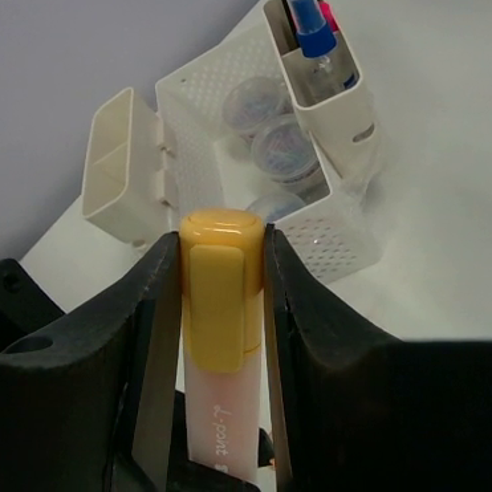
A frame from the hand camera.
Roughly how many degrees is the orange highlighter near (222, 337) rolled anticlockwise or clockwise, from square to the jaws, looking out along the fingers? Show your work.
Ends: upper (223, 210); lower (220, 482)
Axis, lower to upper (right, down, forward): [0.03, -0.82, -0.57]
Fingers: [-0.01, -0.84, 0.54]
Result: clockwise by 3 degrees
